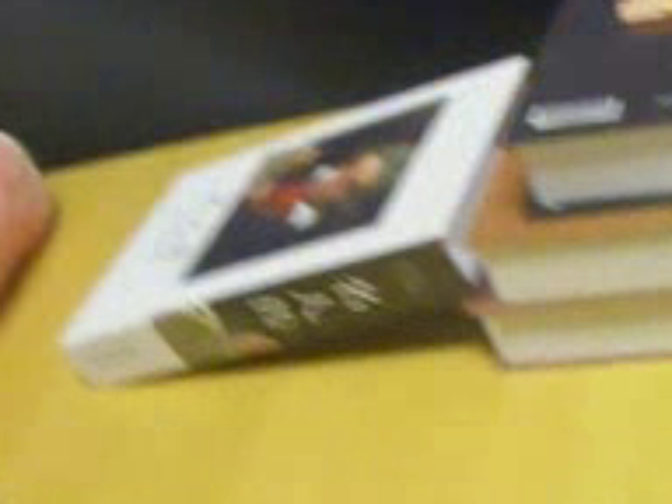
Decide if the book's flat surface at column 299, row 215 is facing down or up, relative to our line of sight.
up
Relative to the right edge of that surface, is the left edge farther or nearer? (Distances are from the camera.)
farther
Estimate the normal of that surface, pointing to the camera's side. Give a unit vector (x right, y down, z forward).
x=-0.52, y=-0.74, z=-0.42
